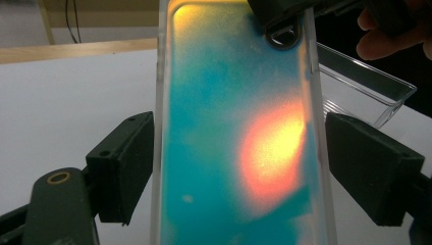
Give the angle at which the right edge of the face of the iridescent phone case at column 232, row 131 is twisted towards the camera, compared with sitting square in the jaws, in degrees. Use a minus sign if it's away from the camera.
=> 1
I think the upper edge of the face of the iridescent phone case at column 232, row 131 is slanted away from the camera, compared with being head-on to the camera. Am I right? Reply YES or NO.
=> YES
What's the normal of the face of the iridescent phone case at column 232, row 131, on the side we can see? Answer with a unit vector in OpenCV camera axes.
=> [-0.02, -0.24, -0.97]
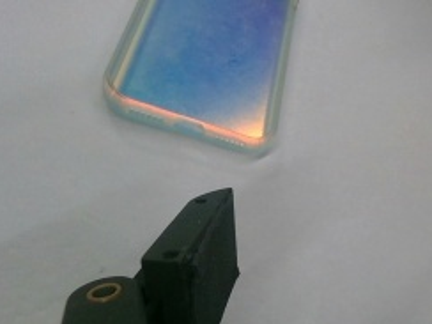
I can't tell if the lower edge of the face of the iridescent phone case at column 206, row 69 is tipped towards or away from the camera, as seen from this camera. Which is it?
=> towards
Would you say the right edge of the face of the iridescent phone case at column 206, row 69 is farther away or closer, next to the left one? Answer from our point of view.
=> farther away
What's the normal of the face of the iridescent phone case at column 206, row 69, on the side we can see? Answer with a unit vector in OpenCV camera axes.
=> [0.16, -0.50, -0.85]
